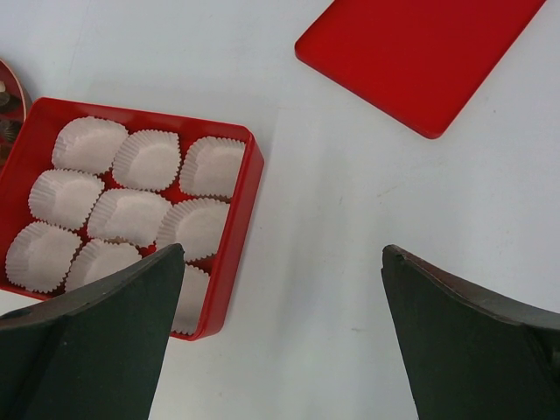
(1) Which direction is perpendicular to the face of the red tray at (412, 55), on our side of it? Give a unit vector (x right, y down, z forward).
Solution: [-0.13, -0.27, -0.95]
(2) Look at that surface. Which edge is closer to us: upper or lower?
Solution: The lower edge
